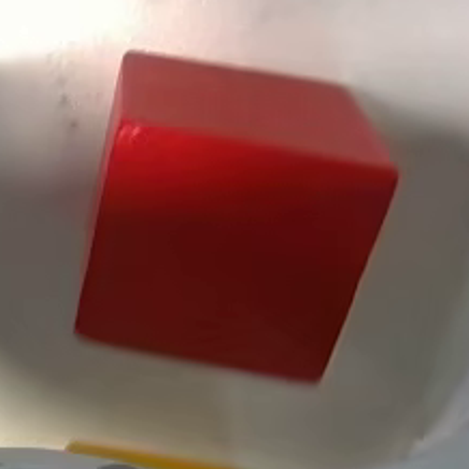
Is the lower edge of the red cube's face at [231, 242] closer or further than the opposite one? further
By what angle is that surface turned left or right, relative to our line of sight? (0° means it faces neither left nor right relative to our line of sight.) 7 deg right
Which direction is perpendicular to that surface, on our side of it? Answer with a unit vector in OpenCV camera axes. (0.12, 0.44, -0.89)
